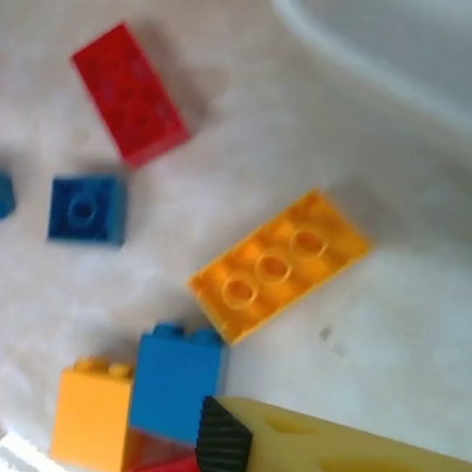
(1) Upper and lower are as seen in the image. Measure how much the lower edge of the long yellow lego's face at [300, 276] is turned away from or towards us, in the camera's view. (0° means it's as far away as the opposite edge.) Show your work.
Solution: Normal (right, down, forward): [-0.14, -0.18, -0.97]
Result: towards by 7 deg
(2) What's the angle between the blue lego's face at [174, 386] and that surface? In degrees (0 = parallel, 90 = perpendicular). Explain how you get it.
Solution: Normal (right, down, forward): [-0.11, -0.14, -0.98]
Other normal: [-0.14, -0.18, -0.97]
Result: 3 deg
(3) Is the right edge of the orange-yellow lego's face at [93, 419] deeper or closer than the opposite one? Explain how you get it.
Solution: Normal (right, down, forward): [-0.12, -0.15, -0.98]
Result: closer
